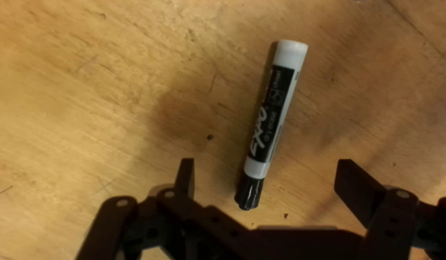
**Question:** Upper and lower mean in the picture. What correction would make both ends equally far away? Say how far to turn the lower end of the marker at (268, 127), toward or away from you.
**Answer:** Turn it 15 degrees toward me

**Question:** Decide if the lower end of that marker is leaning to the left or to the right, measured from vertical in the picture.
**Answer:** To the left

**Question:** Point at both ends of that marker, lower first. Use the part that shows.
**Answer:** (243, 209) and (295, 41)

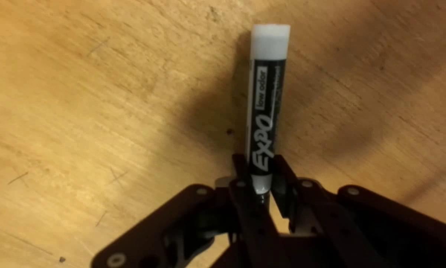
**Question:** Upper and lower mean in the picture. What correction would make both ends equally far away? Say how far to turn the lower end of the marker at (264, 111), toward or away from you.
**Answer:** Turn it 20 degrees toward me

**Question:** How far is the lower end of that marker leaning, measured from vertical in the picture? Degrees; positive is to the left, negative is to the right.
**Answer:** 5

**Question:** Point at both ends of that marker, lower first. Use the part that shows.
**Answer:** (257, 194) and (271, 24)

